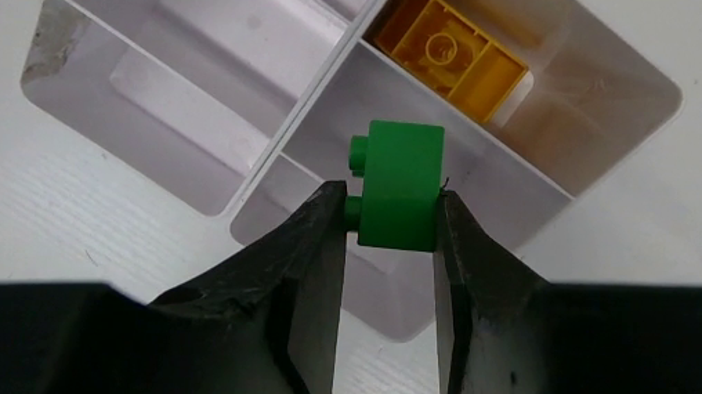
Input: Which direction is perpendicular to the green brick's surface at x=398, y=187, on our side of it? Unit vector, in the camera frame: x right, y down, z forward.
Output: [-0.11, -0.09, -0.99]
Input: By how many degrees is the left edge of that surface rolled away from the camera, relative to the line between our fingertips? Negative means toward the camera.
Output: 0
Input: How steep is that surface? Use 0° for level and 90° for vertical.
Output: 21 degrees
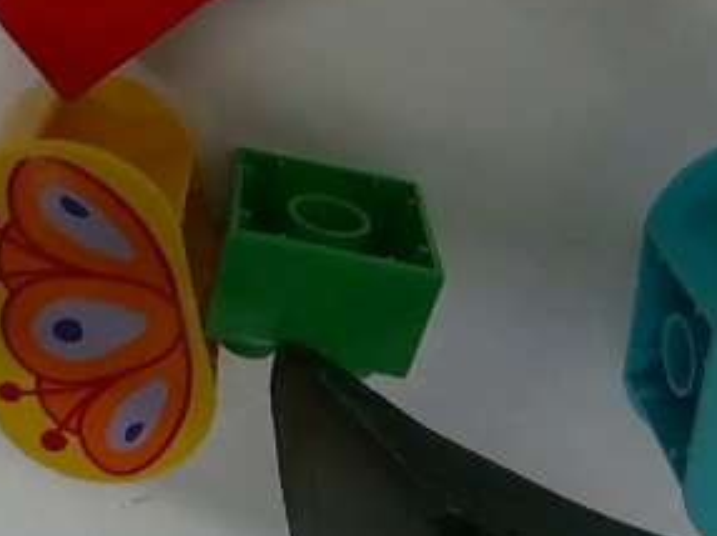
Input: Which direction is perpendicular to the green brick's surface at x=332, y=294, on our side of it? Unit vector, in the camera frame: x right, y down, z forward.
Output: [0.08, 0.47, -0.88]
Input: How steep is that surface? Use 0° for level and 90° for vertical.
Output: 2 degrees
